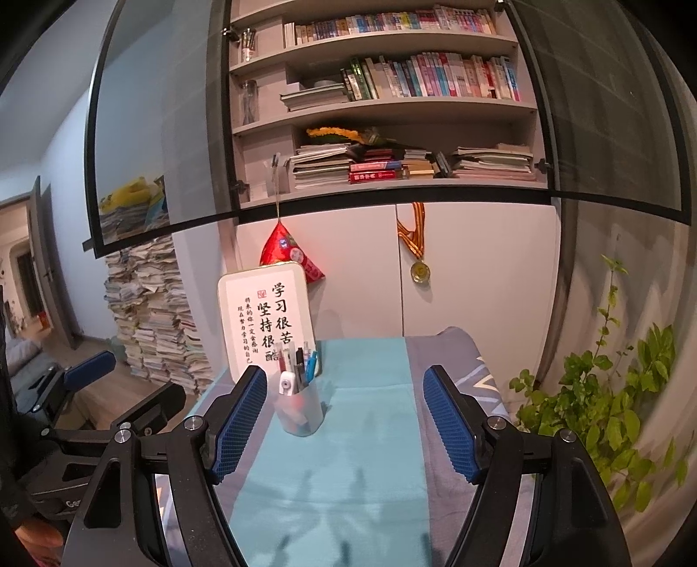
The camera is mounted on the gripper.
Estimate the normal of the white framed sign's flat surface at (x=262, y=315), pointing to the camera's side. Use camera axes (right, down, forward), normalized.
[0.10, -0.14, -0.99]
